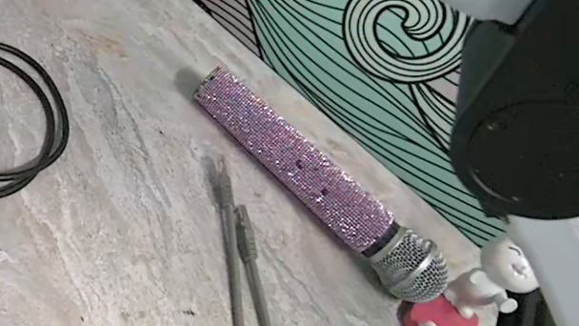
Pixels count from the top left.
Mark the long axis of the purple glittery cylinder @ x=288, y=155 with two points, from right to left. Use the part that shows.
x=380, y=240 and x=205, y=79
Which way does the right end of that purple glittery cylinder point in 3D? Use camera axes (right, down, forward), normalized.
x=0.73, y=0.68, z=0.04
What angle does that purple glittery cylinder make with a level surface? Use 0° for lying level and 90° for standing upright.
3°.
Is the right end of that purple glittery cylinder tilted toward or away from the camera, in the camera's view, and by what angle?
2° away from the camera.
